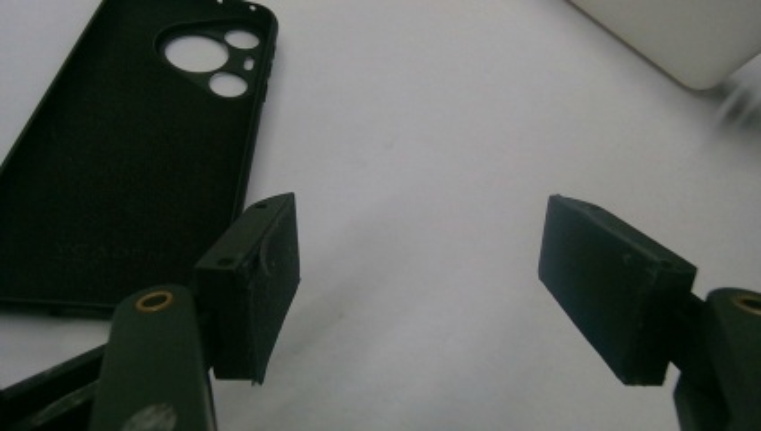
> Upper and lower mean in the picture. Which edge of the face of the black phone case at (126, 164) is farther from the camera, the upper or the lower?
The upper edge.
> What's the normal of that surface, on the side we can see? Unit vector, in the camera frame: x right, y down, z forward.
(0.27, -0.50, -0.82)
